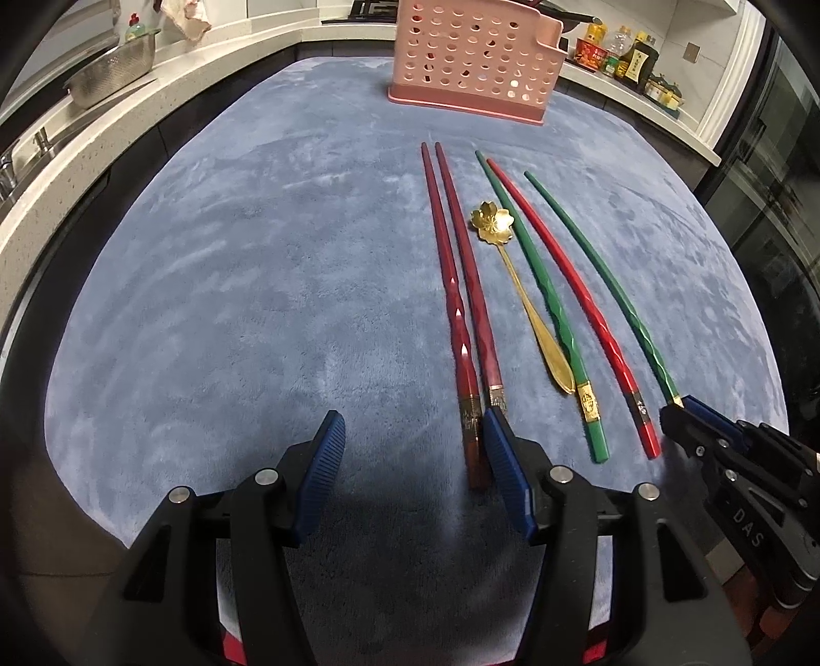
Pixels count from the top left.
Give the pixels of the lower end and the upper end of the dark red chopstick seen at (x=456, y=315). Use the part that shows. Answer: (x=478, y=490) and (x=423, y=143)
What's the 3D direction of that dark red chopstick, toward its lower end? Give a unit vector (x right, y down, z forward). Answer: [0.07, 0.89, -0.46]
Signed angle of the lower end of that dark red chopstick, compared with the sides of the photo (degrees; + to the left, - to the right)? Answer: -9
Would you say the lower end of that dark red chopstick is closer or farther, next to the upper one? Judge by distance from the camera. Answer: Closer.
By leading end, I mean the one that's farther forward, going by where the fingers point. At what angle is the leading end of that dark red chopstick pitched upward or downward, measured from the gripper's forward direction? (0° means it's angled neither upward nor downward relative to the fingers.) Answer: 47° upward.
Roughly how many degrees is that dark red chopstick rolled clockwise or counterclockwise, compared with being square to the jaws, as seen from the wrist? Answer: 5° counterclockwise.
